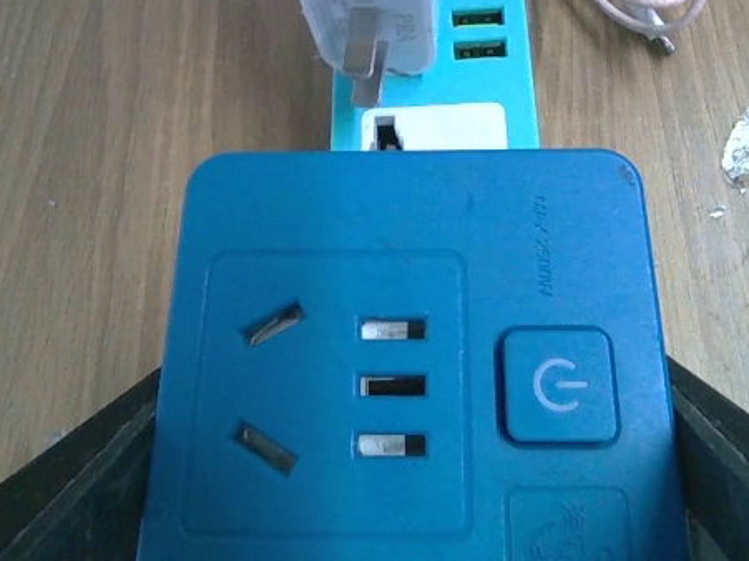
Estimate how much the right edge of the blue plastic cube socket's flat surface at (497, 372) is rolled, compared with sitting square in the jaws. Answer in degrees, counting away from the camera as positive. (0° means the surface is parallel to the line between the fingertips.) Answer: -2
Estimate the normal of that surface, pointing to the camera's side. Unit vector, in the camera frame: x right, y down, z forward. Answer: [-0.10, -0.25, -0.96]
